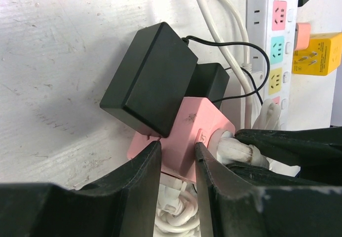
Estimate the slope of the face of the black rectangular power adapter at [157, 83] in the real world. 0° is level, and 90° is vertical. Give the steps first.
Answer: Normal (right, down, forward): x=0.65, y=0.00, z=-0.76
Up: x=0.59, y=0.22, z=-0.78
Result: 13°.
